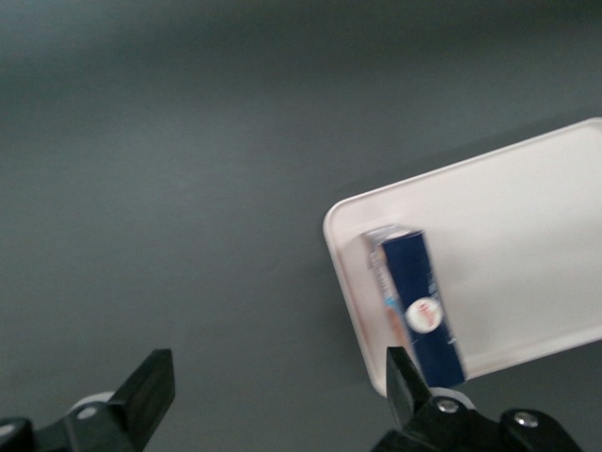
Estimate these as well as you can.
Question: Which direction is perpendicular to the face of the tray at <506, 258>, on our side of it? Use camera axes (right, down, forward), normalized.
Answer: x=-0.02, y=0.04, z=-1.00

